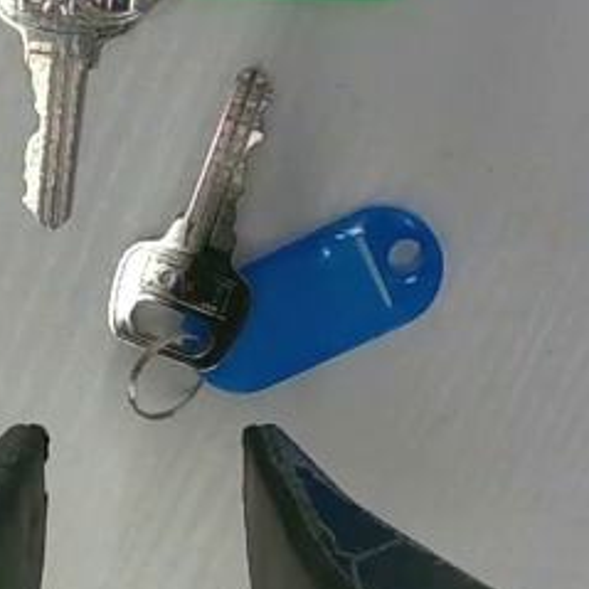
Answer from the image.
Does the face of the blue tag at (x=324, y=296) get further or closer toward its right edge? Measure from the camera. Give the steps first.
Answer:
Normal (right, down, forward): x=0.12, y=0.23, z=-0.97
Result: Further
